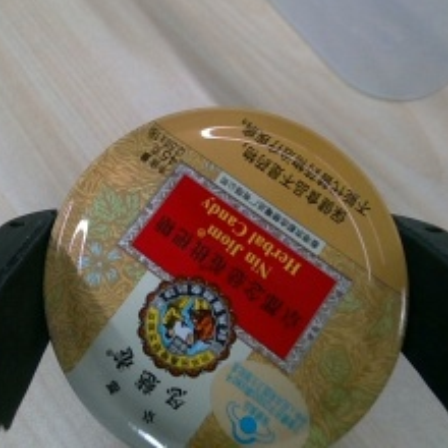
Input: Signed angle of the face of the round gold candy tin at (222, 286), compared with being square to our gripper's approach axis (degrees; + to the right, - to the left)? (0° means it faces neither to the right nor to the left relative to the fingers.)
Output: -4
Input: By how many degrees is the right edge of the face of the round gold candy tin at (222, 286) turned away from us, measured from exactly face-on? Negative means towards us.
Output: 4
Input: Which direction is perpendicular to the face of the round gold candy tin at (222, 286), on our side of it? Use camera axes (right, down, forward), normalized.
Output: (0.07, -0.15, -0.99)
